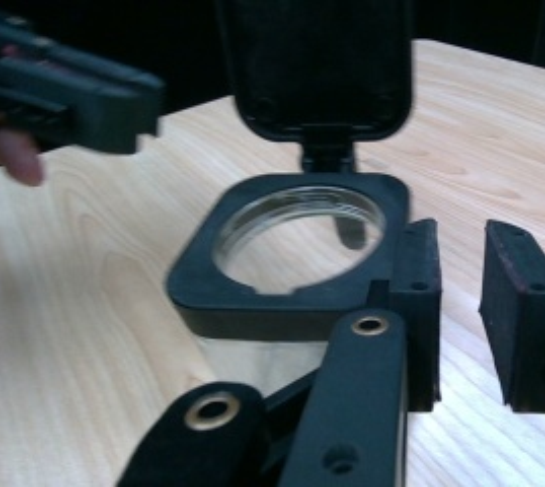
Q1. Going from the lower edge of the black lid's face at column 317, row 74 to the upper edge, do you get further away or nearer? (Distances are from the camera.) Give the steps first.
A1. Normal (right, down, forward): (-0.29, 0.48, -0.83)
Result: nearer

